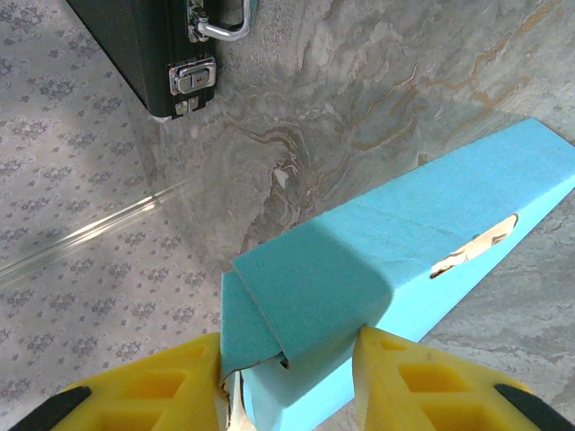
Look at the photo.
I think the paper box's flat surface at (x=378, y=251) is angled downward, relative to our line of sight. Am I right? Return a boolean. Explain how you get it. Normal (right, down, forward): [0.02, -0.67, -0.74]
Result: false
